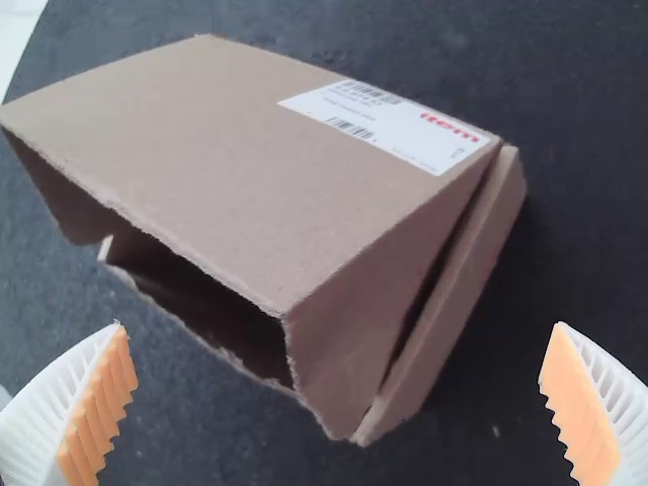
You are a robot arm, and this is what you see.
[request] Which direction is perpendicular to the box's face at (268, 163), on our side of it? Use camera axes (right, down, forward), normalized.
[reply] [0.08, -0.77, -0.64]
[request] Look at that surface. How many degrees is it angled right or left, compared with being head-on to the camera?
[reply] 2° right
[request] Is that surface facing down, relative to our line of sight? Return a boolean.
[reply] false
